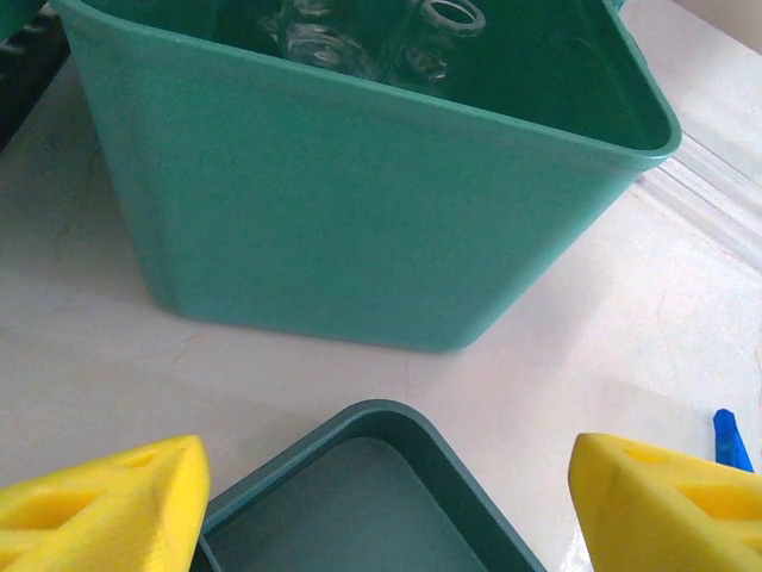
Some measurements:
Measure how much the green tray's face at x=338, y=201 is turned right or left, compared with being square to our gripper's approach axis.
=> left by 1°
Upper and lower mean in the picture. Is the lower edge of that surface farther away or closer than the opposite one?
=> farther away
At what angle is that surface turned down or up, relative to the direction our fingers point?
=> down by 32°
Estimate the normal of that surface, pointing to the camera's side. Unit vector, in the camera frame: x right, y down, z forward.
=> [-0.02, 0.84, -0.54]
